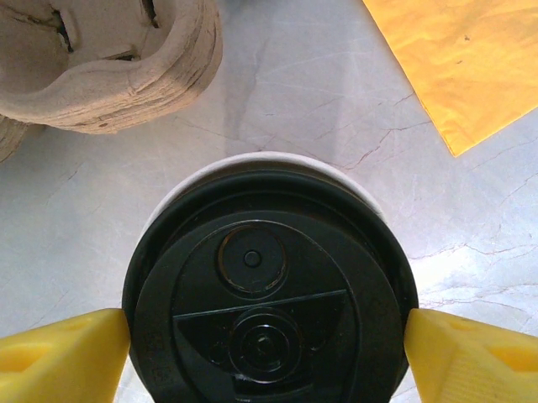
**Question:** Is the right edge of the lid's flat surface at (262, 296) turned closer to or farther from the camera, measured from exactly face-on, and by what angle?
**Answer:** Closer by 4°.

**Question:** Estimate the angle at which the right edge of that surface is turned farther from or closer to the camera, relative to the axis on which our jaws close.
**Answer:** Closer by 3°.

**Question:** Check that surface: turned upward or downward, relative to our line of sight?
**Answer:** Down.

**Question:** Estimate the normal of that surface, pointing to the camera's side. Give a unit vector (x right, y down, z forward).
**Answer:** x=-0.05, y=0.09, z=-1.00

